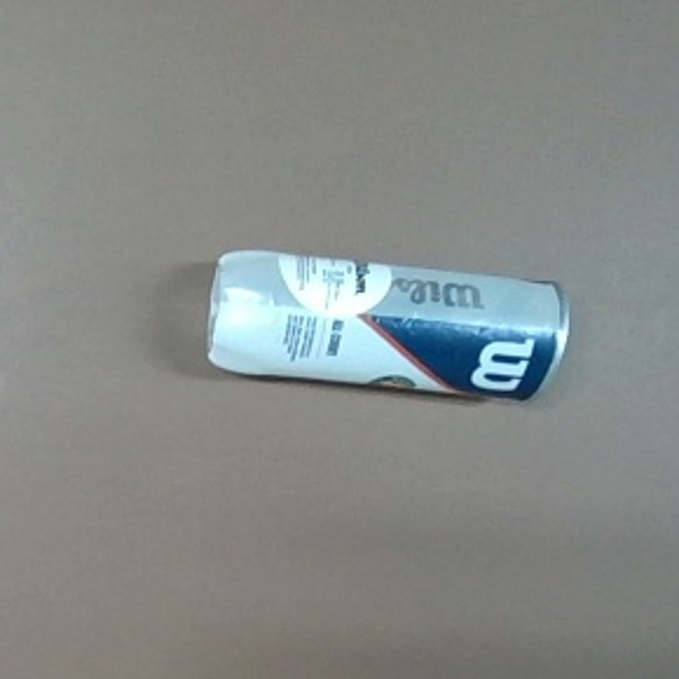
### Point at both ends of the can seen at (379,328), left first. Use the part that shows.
(208,305) and (564,353)

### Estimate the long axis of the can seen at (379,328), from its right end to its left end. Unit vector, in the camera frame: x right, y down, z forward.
[-0.97, -0.15, -0.20]

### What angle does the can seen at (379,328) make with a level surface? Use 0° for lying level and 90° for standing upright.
0°.

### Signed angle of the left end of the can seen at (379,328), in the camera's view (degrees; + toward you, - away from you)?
14

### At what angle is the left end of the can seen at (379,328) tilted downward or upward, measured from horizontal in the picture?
Upward by 8°.

